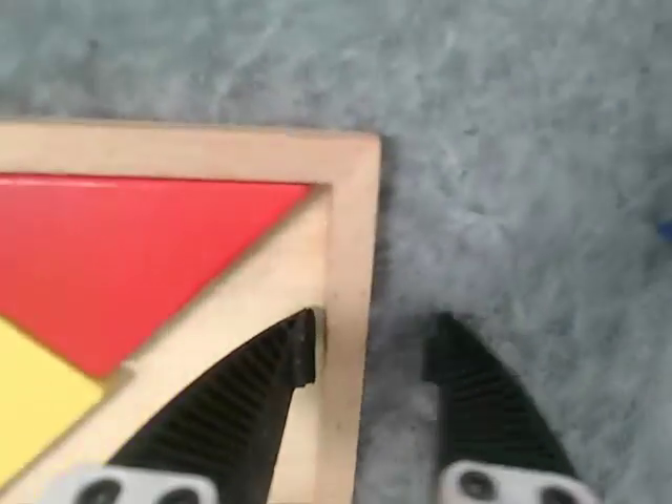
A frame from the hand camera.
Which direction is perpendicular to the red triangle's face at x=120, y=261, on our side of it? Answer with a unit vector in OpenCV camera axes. x=0.05, y=0.39, z=-0.92
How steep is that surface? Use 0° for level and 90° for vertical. 2 degrees.
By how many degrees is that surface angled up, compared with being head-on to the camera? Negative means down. -26
